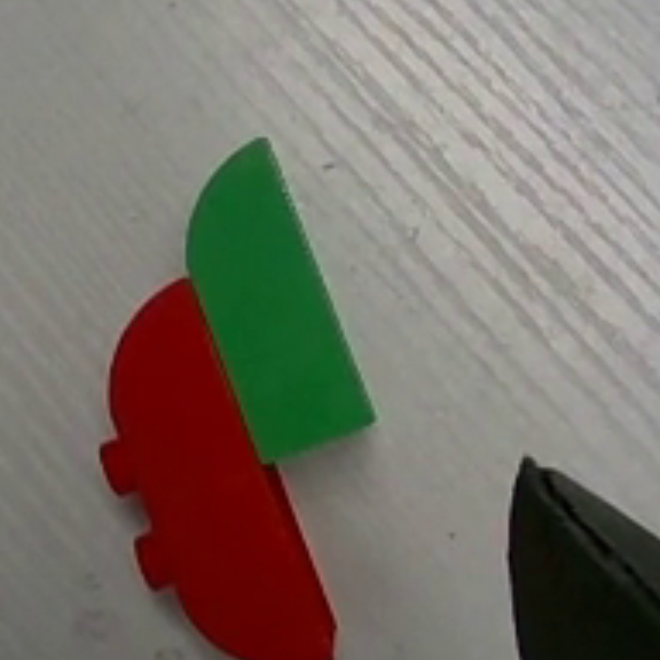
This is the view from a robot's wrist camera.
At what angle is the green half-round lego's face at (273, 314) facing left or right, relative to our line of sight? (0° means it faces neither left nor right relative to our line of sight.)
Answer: left by 4°
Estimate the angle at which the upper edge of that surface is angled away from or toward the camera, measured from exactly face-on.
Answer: away by 4°
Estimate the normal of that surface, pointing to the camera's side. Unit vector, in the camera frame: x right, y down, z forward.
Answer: x=-0.03, y=-0.05, z=-1.00
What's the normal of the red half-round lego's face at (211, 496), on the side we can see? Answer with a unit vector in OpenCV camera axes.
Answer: x=-0.04, y=-0.04, z=-1.00
